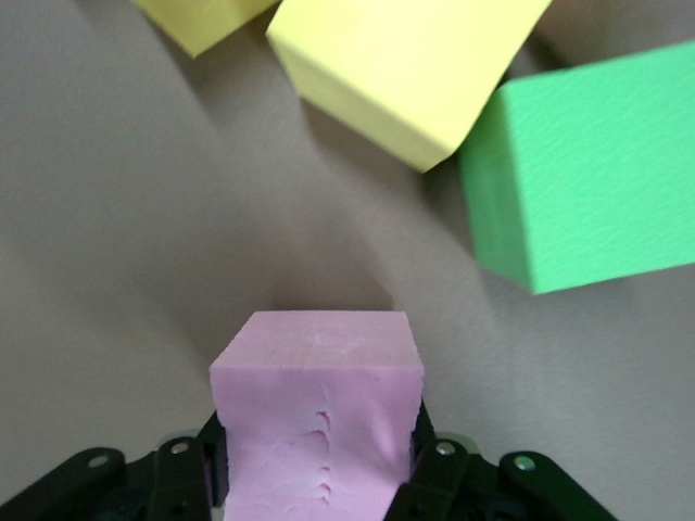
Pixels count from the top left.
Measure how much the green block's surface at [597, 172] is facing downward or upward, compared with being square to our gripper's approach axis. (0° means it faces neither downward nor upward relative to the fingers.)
down by 3°
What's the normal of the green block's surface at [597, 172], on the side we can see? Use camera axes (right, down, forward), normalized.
(-0.03, 0.13, -0.99)
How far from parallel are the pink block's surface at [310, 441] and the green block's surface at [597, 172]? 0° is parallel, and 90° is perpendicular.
7°
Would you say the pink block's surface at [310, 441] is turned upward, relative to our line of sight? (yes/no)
no
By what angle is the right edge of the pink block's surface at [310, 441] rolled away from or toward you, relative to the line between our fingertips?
toward by 1°
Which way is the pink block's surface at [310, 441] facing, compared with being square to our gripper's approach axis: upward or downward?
down
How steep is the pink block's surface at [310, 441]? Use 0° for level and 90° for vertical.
7°
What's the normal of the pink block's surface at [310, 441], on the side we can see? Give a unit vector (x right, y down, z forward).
(-0.02, 0.25, -0.97)
